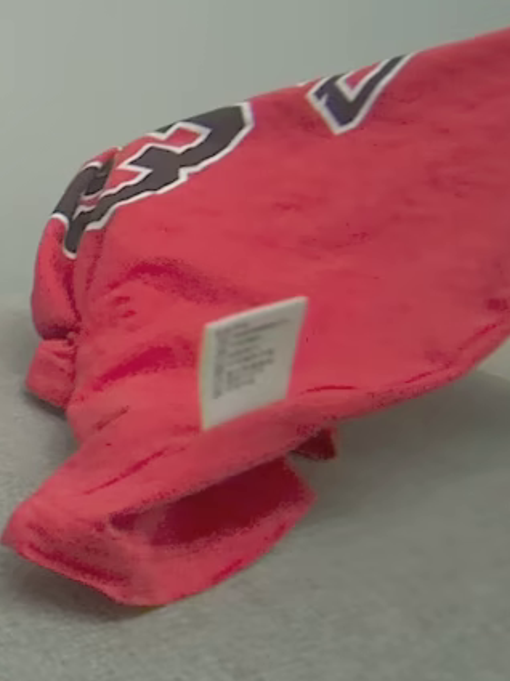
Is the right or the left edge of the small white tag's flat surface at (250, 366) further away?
The right edge.
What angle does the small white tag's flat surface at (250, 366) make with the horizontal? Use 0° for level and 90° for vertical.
37°.
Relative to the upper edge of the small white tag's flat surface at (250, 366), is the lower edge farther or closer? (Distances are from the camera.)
Closer.
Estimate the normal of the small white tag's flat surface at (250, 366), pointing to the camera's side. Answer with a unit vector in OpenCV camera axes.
(0.58, -0.45, -0.68)
